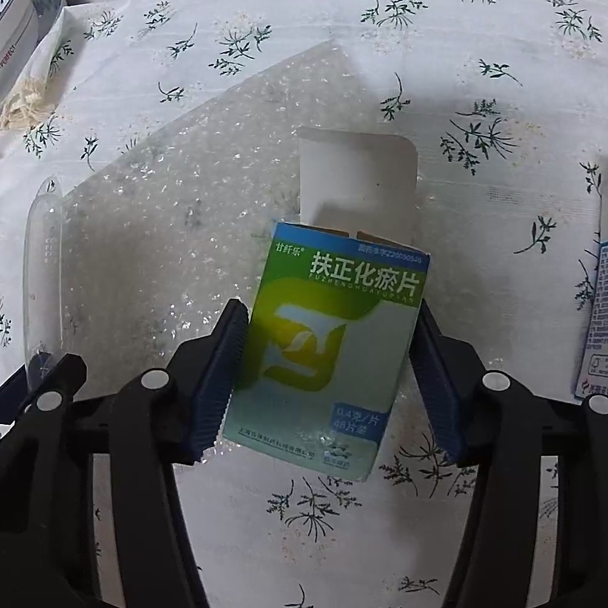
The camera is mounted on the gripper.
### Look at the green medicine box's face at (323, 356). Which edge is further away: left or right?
left

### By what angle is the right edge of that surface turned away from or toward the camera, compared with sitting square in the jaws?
11° toward

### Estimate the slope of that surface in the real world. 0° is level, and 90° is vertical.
3°

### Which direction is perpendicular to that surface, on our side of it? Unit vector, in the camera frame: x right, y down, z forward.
(-0.25, -0.01, -0.97)

